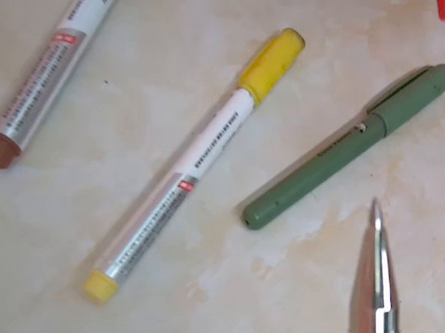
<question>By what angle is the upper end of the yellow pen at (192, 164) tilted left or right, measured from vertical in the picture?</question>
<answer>38° right.</answer>
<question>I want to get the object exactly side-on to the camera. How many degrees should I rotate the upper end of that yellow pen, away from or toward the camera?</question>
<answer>Turn it 30° toward the camera.</answer>
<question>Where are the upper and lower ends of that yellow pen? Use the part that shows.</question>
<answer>(296, 31) and (88, 296)</answer>
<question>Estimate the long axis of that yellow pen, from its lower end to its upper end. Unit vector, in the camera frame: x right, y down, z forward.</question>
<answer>(0.55, -0.68, 0.49)</answer>
